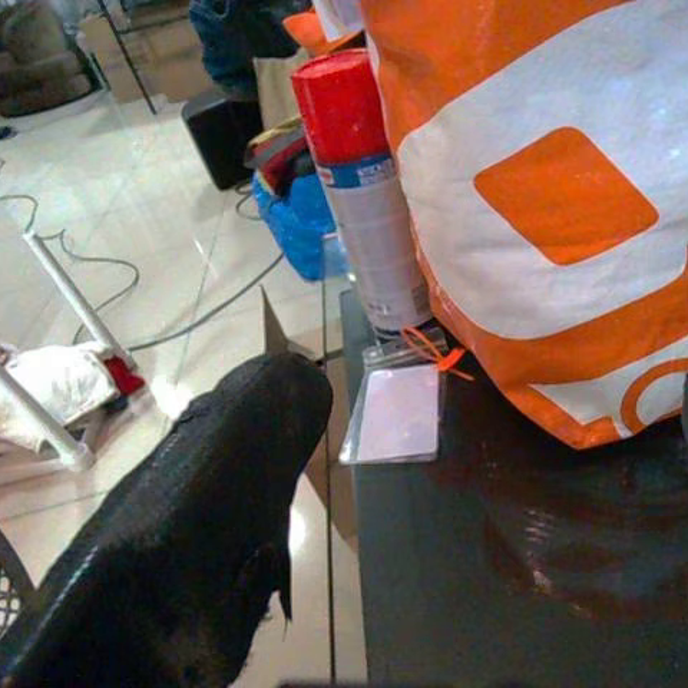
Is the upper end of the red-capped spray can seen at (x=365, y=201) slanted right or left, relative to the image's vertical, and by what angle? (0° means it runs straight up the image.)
Left by 16°
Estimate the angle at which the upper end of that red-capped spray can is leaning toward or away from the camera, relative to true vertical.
Away by 2°
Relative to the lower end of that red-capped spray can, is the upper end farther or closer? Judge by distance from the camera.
Closer
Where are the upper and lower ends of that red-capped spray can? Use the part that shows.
(x=323, y=56) and (x=402, y=330)
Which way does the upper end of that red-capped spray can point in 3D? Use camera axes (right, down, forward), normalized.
x=-0.28, y=-0.75, z=-0.60
